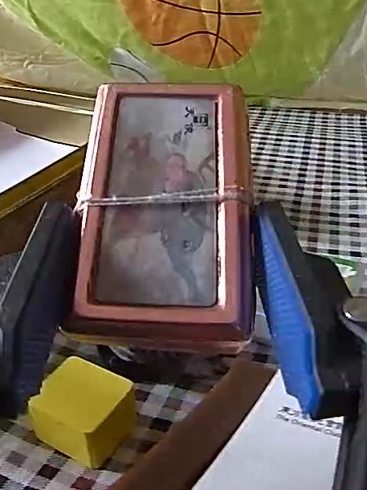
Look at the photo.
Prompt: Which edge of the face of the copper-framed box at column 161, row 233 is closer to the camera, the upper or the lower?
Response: Lower.

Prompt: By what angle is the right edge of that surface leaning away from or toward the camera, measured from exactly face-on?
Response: Toward by 4°.

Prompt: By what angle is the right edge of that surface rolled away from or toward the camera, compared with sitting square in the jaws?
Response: Toward by 4°.

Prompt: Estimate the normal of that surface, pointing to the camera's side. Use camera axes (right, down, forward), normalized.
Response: x=-0.02, y=-0.43, z=-0.90

